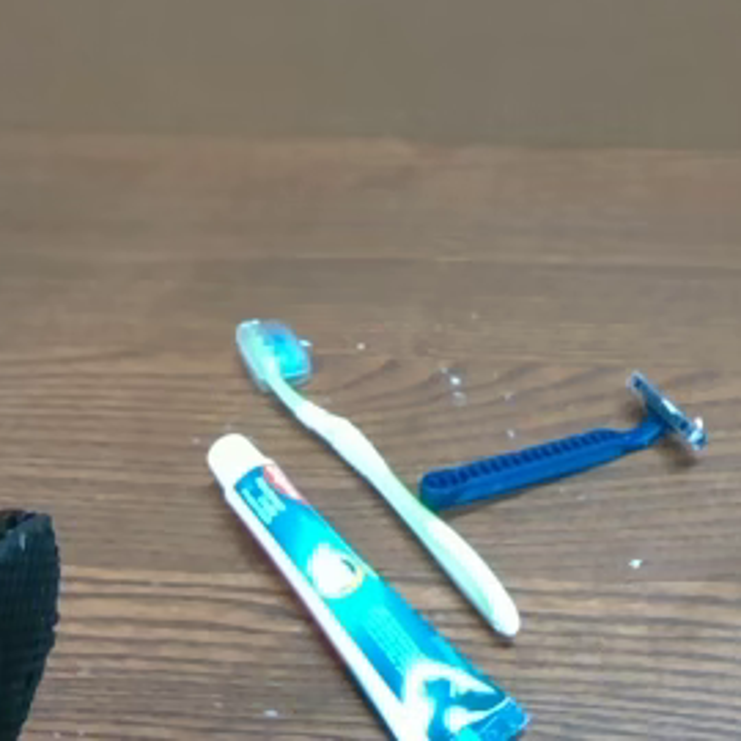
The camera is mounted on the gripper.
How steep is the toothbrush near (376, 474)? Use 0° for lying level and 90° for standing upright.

0°

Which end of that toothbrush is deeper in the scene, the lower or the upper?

the upper end

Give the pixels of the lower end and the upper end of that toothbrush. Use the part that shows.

(522, 626) and (237, 327)

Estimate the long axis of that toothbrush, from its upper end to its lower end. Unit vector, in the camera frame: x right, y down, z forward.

[0.54, 0.50, -0.68]

